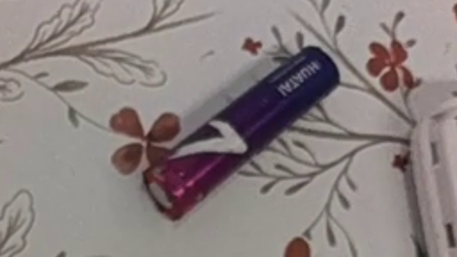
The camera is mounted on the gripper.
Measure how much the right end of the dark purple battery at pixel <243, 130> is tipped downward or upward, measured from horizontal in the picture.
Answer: up by 40°
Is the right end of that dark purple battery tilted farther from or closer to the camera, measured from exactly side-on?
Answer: farther
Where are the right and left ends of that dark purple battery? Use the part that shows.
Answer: <331, 58> and <156, 204>
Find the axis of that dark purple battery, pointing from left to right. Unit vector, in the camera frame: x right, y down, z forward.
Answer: x=0.70, y=-0.58, z=0.42
